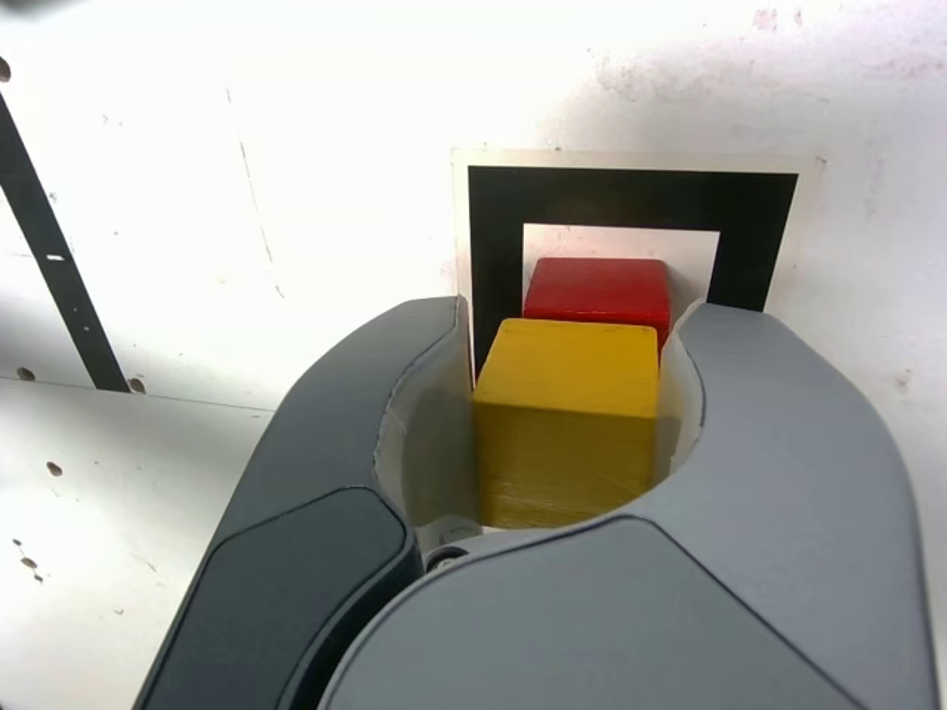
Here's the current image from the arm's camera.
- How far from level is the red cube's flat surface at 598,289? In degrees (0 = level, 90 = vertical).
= 87 degrees
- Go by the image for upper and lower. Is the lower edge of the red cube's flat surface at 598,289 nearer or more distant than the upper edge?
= Nearer
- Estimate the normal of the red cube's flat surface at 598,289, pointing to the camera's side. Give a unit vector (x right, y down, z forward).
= (-0.05, -0.88, -0.48)
